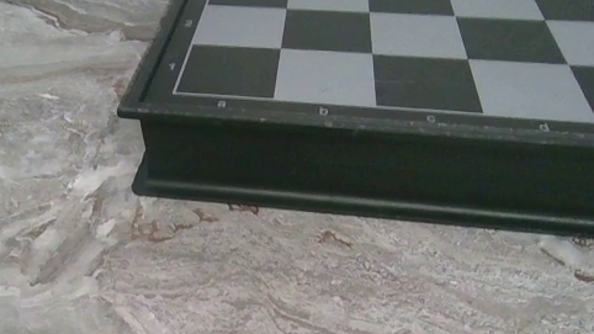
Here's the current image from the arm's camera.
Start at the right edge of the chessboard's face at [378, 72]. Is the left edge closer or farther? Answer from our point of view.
closer

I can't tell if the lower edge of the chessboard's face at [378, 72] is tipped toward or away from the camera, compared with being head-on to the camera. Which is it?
toward

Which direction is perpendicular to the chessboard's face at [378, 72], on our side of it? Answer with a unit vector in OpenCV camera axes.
x=0.10, y=-0.77, z=-0.62

